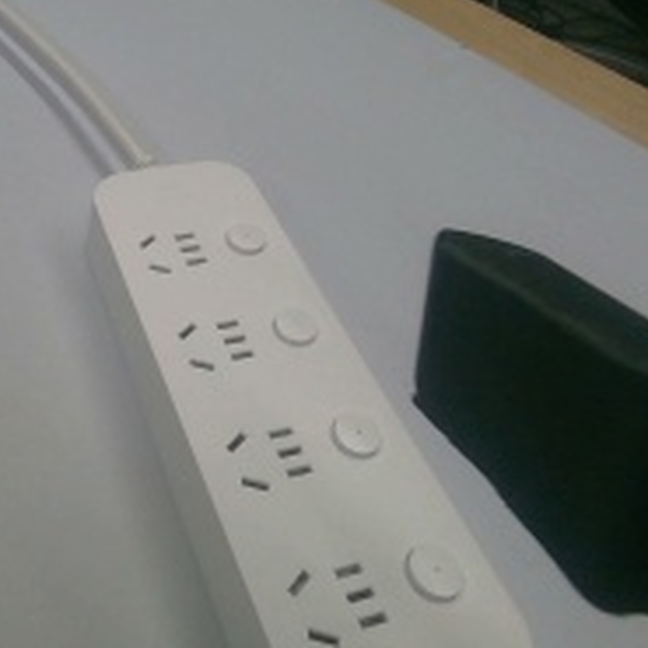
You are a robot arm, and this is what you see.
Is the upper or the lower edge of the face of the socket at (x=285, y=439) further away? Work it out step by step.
Normal (right, down, forward): (0.27, -0.61, -0.75)
Result: upper
